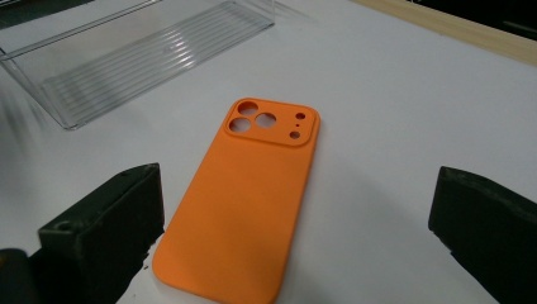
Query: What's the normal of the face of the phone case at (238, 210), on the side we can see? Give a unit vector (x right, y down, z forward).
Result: x=-0.07, y=-0.60, z=-0.79
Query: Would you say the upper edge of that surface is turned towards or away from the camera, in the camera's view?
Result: away
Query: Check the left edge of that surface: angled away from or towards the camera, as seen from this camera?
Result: away
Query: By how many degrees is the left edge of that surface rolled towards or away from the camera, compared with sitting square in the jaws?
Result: 5° away
